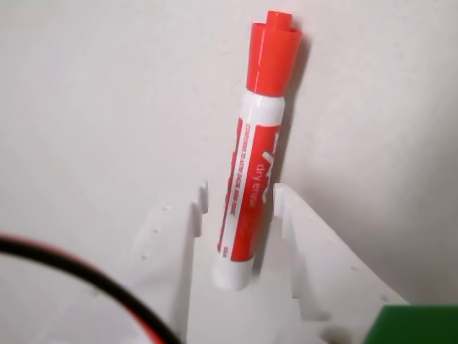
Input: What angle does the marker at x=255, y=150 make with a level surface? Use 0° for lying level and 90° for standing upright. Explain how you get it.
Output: Ends: upper x=282, y=12; lower x=228, y=289
Axis, lower to upper (right, down, forward): (0.14, -0.88, -0.46)
Up: (-0.31, 0.40, -0.86)
Result: 0 degrees
